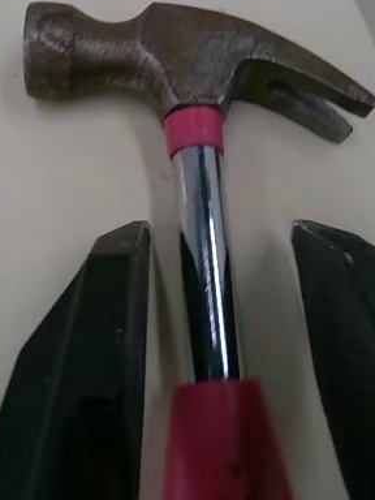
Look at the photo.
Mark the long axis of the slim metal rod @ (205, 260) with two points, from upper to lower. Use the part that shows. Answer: (193, 147) and (218, 380)
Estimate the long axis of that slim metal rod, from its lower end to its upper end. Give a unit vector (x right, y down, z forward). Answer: [-0.09, -0.97, 0.24]
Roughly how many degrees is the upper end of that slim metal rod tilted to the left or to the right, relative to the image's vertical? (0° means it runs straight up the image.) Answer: 6 deg to the left
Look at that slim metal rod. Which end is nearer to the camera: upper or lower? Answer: The lower end
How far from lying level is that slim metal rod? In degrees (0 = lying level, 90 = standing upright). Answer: 2 deg
